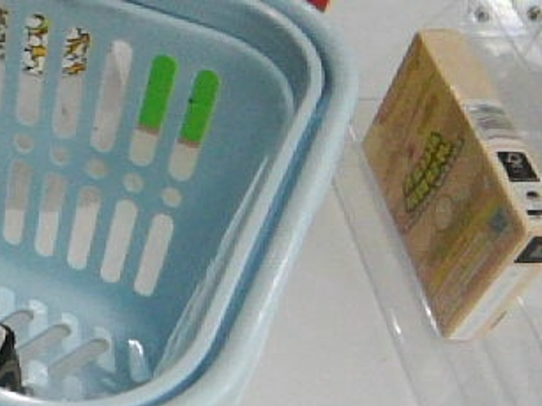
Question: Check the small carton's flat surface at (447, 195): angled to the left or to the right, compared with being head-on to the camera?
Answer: Left

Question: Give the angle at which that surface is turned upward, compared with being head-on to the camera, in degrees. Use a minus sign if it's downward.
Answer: 4

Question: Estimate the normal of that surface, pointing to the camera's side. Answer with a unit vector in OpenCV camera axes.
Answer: [-0.93, -0.02, -0.37]

